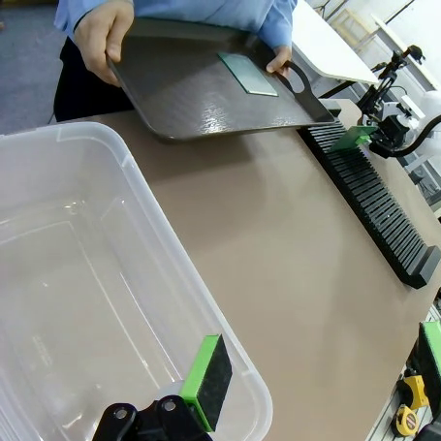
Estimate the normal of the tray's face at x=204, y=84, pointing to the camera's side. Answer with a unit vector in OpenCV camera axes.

[0.48, -0.52, -0.70]

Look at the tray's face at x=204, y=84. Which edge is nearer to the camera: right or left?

the left edge

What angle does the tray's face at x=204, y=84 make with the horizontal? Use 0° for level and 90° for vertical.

2°

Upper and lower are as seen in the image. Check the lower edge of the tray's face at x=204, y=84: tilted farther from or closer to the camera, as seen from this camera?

closer to the camera

